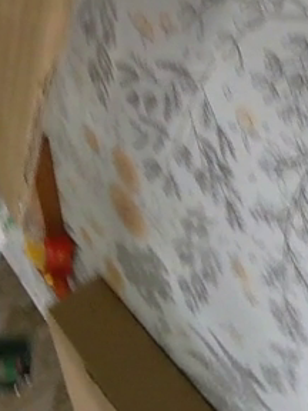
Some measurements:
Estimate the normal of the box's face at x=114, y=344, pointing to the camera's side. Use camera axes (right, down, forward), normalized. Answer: (-0.01, -0.68, -0.73)
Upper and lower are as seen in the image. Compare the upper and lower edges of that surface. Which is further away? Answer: The upper edge
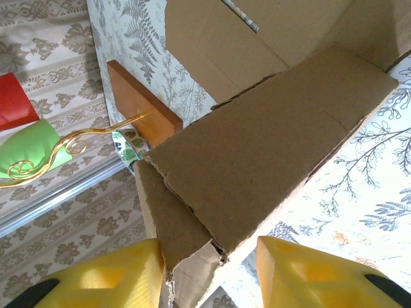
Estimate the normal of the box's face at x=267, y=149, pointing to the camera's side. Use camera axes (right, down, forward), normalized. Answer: (0.11, -0.58, -0.81)
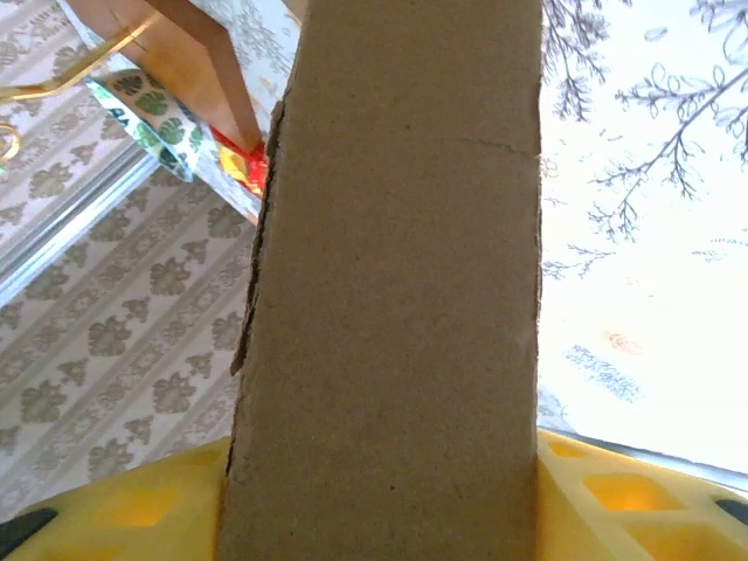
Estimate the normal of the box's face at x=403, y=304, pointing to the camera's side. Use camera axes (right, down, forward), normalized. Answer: (0.03, -0.20, -0.98)
